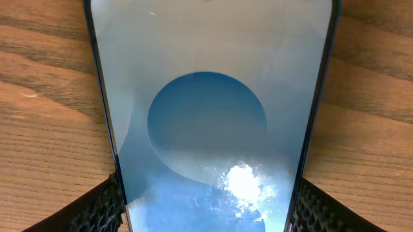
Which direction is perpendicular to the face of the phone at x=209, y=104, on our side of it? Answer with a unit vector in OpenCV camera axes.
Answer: [-0.04, 0.34, -0.94]
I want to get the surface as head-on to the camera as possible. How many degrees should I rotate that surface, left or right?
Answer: Turn it 1 degree right
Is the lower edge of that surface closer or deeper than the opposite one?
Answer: Deeper
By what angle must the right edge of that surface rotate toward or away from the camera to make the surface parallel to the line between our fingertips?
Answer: Turn it 2 degrees away from the camera
